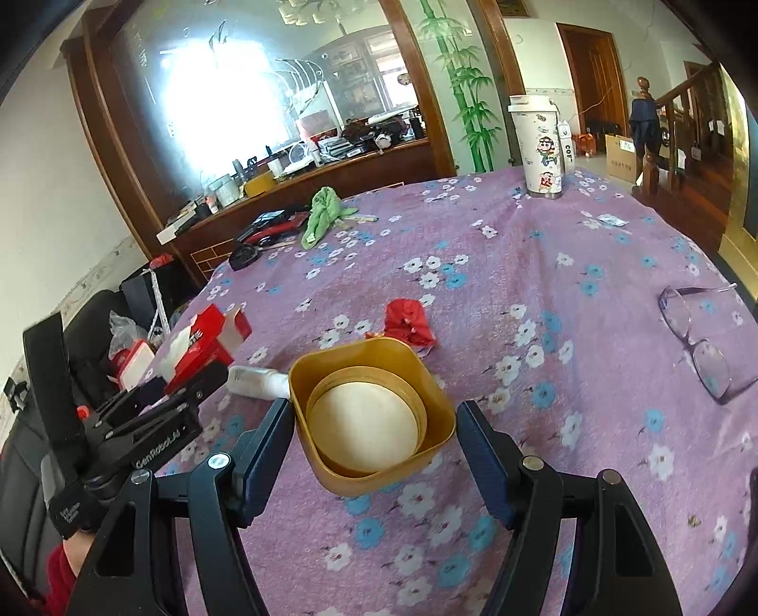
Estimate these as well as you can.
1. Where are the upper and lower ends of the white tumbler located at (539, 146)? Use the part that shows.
(528, 94) and (546, 198)
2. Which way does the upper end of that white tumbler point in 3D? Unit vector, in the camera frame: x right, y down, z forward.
x=-0.32, y=-0.76, z=-0.57
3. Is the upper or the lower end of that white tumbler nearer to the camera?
the upper end
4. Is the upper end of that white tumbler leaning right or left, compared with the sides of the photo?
left
